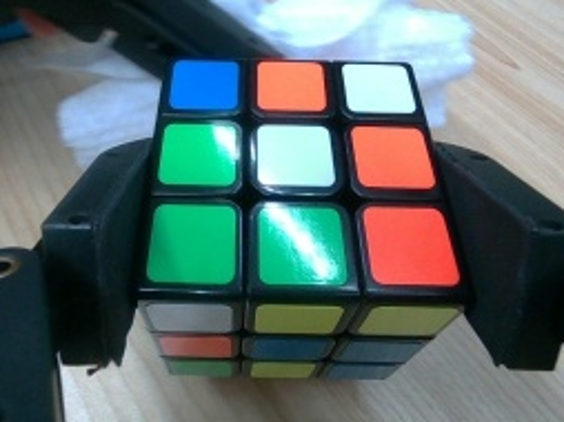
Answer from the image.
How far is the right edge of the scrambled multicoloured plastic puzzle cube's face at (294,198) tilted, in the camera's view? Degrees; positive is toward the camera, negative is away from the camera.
-6
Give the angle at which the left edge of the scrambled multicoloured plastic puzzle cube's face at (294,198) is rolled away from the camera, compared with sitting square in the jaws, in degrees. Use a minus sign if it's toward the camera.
0
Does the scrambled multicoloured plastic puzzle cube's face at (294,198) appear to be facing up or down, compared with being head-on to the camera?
Up
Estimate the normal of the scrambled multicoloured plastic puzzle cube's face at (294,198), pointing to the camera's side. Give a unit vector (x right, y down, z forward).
(0.07, -0.49, -0.87)
